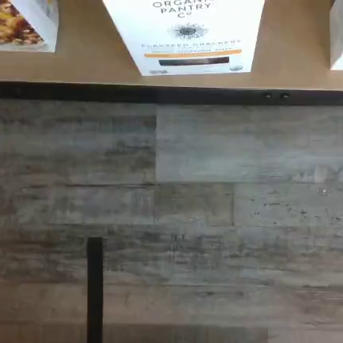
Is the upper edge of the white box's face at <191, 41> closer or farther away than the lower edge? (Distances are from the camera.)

closer

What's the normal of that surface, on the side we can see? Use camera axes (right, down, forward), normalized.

[0.05, 0.99, -0.13]

